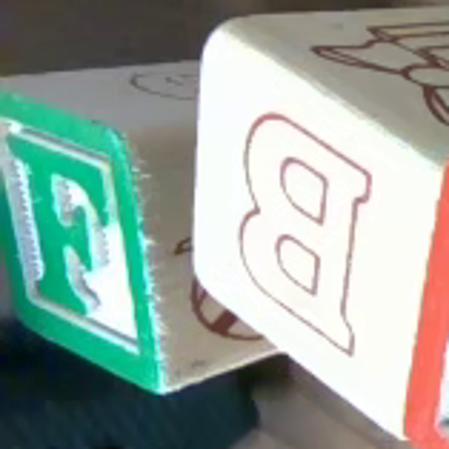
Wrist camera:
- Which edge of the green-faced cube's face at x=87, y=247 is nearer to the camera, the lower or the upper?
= upper
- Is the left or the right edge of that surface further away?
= left
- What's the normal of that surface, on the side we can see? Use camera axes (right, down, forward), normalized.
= x=-0.81, y=0.31, z=-0.49
